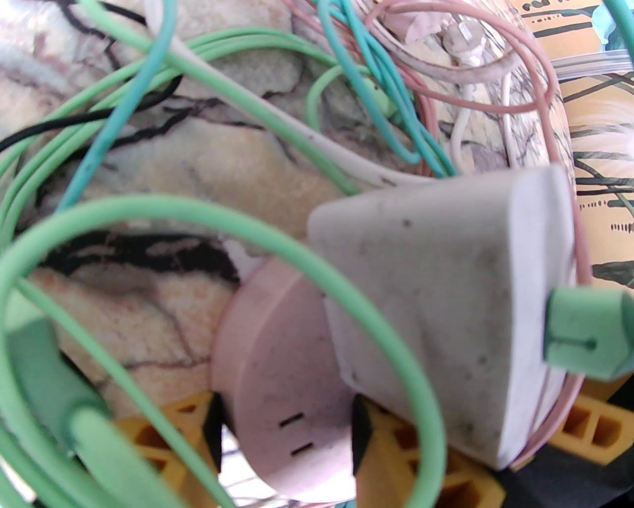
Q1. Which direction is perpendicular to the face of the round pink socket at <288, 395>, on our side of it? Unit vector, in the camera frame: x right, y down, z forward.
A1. x=0.43, y=0.09, z=-0.90

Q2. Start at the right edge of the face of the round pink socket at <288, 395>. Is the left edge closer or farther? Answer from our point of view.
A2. Closer

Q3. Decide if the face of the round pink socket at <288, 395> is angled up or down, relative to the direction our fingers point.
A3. Up

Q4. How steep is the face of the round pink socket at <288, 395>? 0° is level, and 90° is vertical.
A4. 9 degrees

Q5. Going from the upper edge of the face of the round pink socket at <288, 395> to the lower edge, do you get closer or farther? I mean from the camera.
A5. Farther

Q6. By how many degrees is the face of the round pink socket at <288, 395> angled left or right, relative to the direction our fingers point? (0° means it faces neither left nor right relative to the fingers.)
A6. Right by 19 degrees

